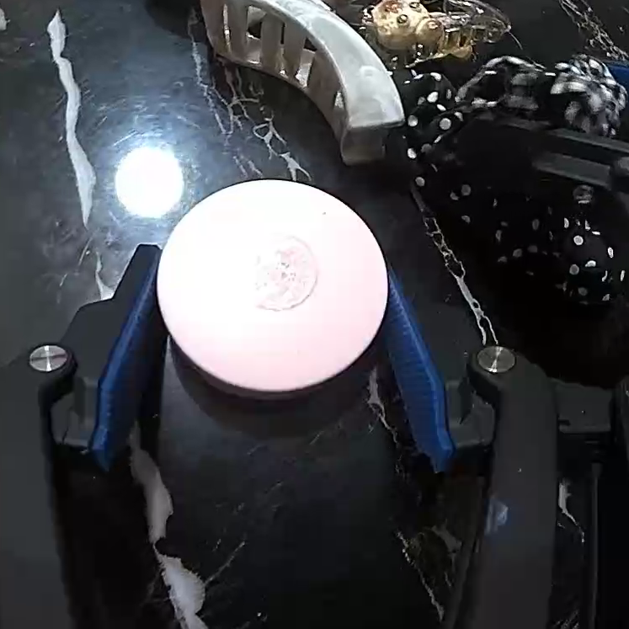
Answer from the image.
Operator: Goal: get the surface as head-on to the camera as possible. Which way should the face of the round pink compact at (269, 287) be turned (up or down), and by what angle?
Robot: turn it down by 19 degrees
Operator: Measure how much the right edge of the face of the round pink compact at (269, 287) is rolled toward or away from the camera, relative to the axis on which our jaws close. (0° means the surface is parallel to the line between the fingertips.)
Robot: 0 degrees
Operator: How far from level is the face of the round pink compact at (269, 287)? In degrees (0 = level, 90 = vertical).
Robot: 5 degrees
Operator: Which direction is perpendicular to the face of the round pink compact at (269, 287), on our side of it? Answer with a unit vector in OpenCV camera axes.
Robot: [0.09, -0.27, -0.96]
